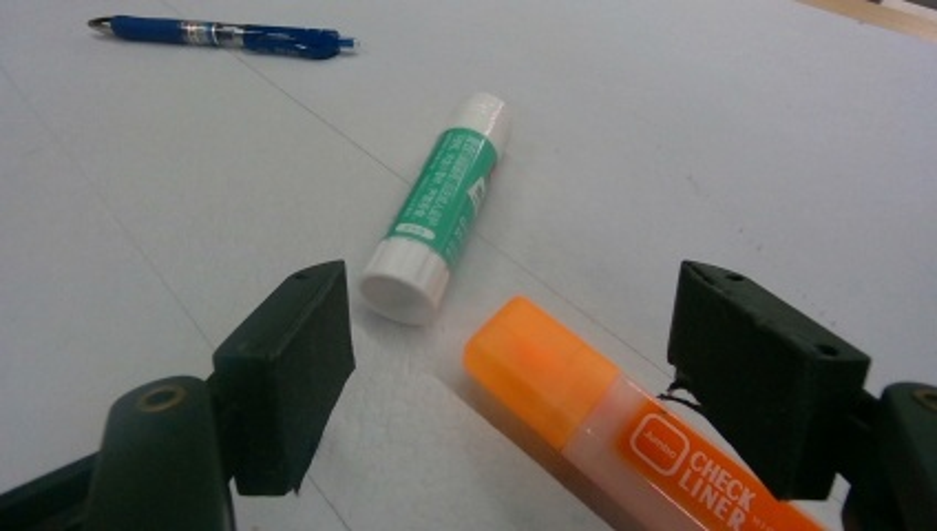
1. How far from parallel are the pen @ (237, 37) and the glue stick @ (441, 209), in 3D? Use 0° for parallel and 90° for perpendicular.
80 deg
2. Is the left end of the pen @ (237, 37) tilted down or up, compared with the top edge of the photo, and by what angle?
up by 5 deg
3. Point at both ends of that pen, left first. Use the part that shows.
(90, 23) and (356, 47)
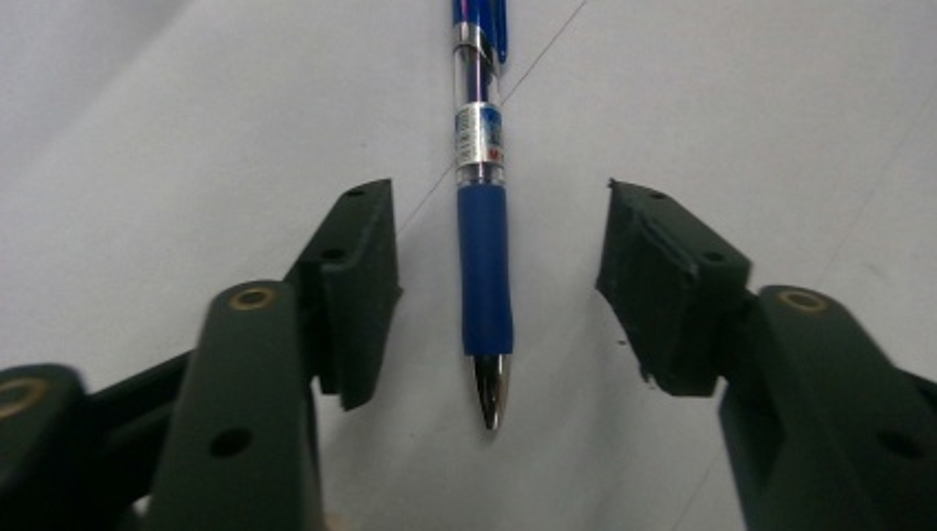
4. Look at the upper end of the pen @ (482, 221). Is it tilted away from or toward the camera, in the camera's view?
away
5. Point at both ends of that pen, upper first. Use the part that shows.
(471, 0) and (491, 428)
